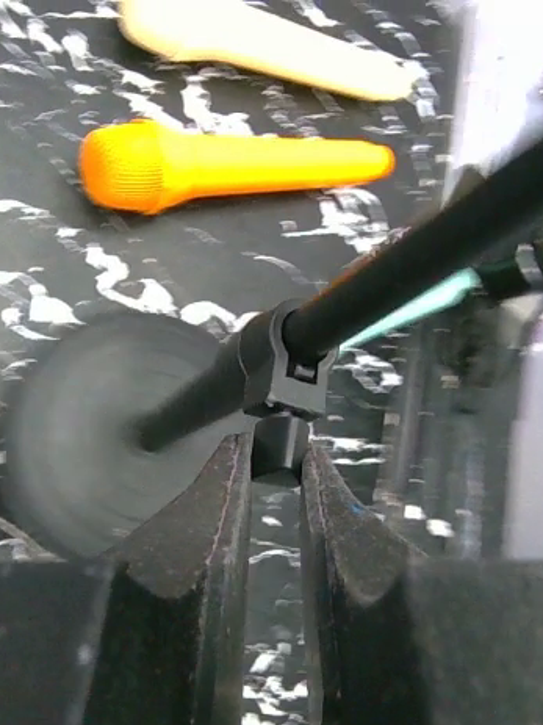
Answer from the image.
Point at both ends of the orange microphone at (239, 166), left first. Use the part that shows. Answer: (80, 168) and (393, 164)
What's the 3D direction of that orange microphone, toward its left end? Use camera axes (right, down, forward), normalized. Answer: (-0.70, 0.23, -0.68)
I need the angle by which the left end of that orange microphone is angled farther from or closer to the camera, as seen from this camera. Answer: closer to the camera by 46°
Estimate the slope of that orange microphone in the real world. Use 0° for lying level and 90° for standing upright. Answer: 6°
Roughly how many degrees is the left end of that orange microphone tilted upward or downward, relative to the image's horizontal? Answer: downward by 1°
